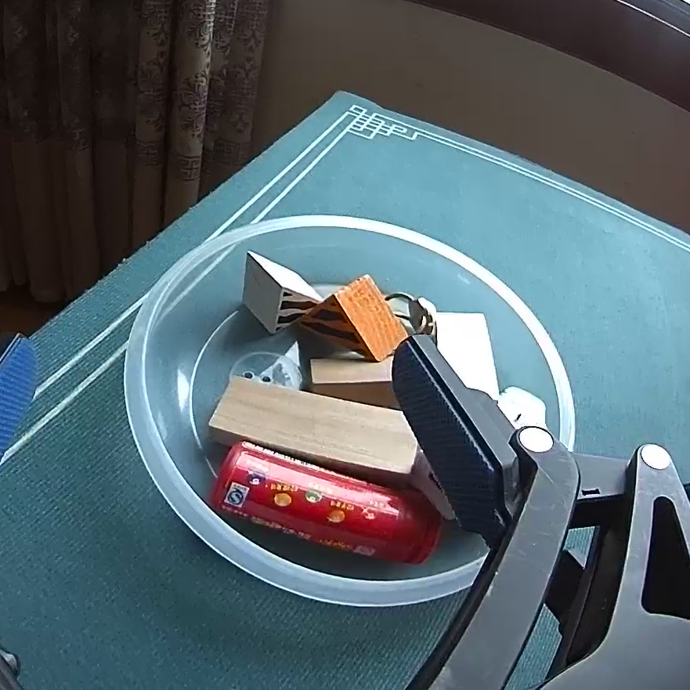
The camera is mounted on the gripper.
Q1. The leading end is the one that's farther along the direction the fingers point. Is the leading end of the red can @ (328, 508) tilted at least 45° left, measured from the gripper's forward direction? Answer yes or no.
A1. Yes.

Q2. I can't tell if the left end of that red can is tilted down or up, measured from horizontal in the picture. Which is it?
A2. Up.

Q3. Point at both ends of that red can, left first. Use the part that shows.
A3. (219, 468) and (439, 538)

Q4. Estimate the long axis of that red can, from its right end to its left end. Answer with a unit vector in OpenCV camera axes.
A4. x=-0.94, y=-0.33, z=-0.06

